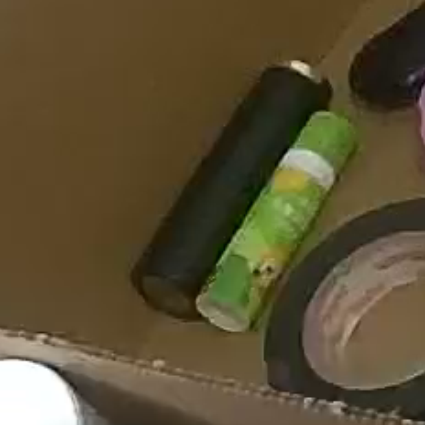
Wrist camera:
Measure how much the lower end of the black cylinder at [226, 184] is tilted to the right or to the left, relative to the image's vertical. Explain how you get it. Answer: Ends: lower [153, 307]; upper [302, 63]
Result: 31° left.
